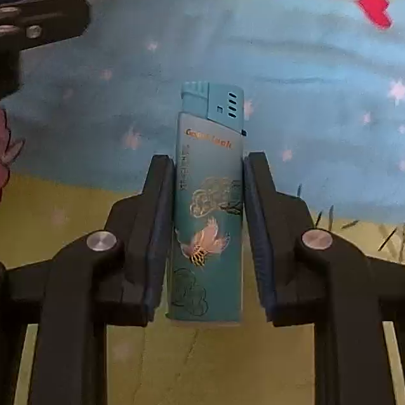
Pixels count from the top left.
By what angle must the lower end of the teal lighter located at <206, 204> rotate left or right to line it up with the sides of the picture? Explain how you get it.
Ends: lower <199, 323>; upper <212, 83>
Result: Turn it 3 degrees right.

